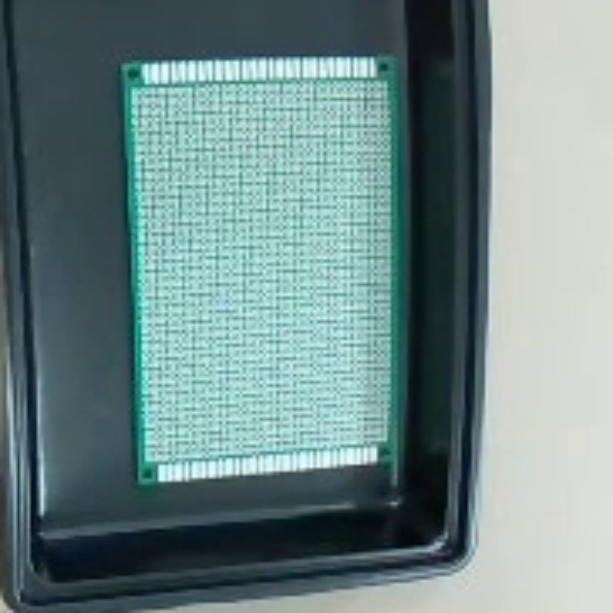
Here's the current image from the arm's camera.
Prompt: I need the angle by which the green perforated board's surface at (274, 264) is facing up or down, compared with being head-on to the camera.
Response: down by 10 degrees

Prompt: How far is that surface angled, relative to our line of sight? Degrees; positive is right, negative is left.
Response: 19

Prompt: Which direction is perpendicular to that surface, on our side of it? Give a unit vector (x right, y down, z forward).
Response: [0.34, 0.19, -0.92]

